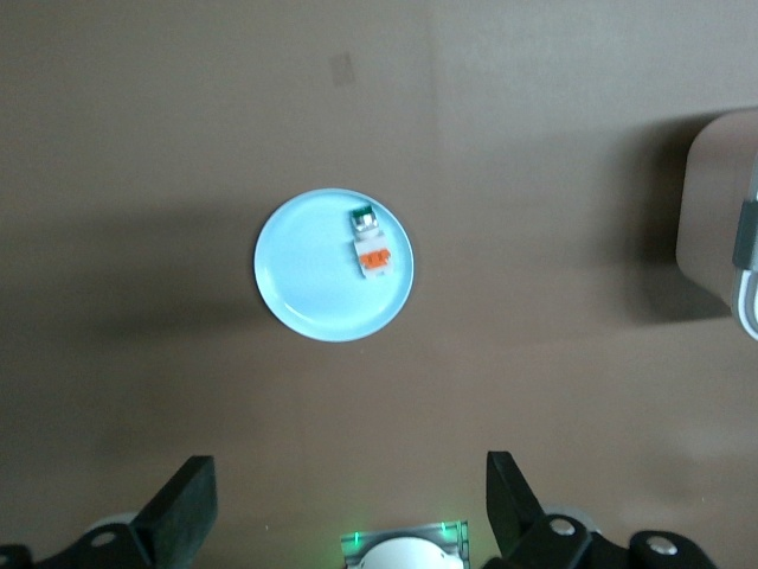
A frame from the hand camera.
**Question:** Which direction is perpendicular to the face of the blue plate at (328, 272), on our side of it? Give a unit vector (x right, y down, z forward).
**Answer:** (0.04, 0.33, -0.94)

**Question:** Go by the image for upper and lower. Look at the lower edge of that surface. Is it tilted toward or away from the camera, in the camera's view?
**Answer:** Away.

